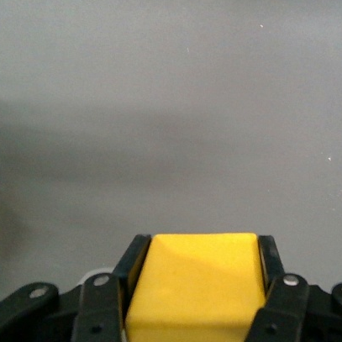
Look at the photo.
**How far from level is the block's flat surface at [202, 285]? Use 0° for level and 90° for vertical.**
88 degrees.

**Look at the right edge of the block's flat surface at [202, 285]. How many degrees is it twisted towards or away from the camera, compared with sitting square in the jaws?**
Towards by 1 degree.

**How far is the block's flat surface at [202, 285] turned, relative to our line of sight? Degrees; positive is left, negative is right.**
5

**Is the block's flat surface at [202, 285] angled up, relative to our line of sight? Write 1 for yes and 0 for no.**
1

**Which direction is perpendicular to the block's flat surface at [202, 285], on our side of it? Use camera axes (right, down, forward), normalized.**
(-0.08, -0.91, -0.41)

